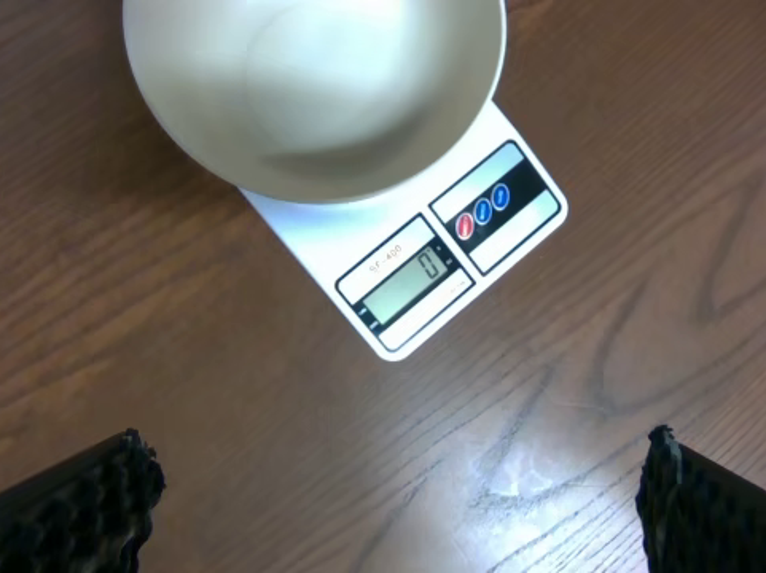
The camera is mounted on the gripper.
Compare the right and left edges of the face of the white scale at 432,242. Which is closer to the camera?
left

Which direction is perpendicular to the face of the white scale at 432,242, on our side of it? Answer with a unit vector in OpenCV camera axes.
(0.11, 0.03, -0.99)

